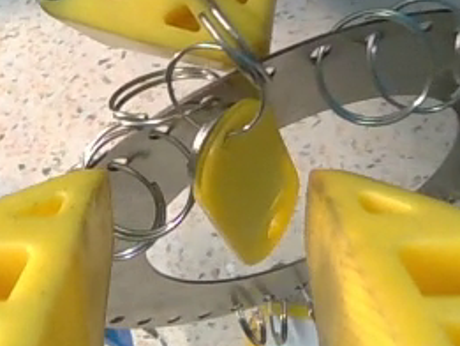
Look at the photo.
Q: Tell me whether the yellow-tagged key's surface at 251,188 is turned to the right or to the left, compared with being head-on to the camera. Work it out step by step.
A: Normal (right, down, forward): x=0.55, y=0.49, z=-0.67
Result: right
